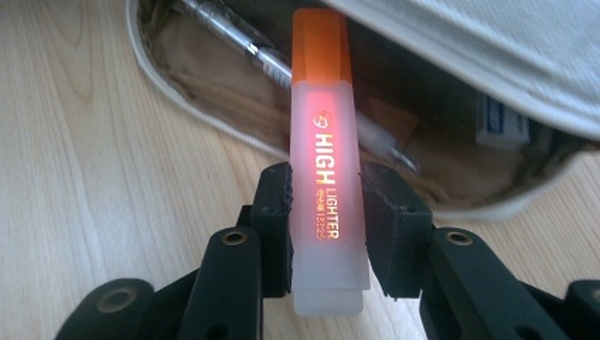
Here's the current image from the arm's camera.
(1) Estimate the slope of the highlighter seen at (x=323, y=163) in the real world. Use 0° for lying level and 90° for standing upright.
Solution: 2 degrees
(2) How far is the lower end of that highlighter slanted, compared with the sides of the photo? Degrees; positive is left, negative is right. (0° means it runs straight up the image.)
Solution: -4
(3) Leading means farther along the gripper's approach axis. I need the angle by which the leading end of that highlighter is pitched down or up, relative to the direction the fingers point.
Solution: 52 degrees up
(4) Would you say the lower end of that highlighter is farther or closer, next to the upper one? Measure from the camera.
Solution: closer
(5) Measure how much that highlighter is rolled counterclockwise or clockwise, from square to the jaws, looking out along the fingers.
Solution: 3 degrees counterclockwise
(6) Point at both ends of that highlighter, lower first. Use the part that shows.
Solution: (x=334, y=315) and (x=312, y=8)
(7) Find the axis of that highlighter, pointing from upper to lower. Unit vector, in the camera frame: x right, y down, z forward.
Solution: x=0.04, y=0.94, z=-0.35
